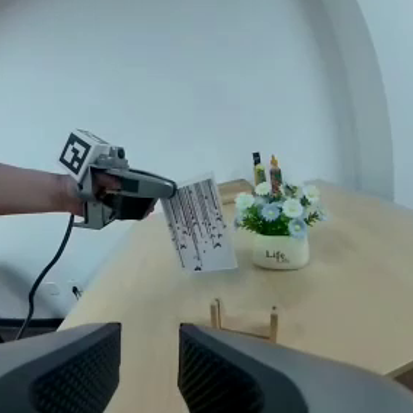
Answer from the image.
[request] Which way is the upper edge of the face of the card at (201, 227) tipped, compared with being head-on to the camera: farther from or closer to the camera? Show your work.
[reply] Normal (right, down, forward): x=-0.26, y=0.10, z=-0.96
Result: closer
